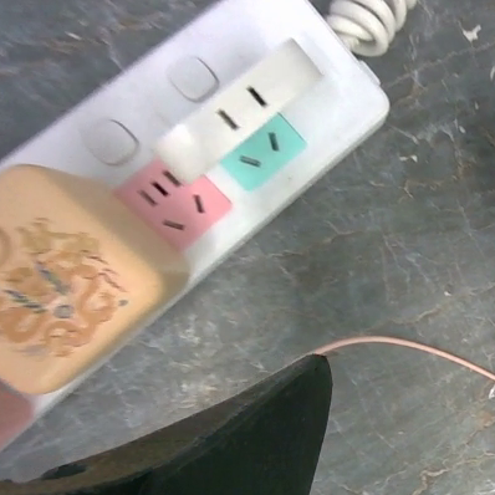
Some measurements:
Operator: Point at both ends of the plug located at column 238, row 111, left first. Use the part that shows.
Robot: column 169, row 170 and column 306, row 54
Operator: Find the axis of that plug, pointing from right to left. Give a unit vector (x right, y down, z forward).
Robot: [-0.71, 0.71, 0.04]
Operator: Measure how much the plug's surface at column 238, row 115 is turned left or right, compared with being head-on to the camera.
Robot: Right by 3 deg
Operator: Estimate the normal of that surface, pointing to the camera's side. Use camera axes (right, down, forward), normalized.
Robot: [0.06, 0.13, -0.99]
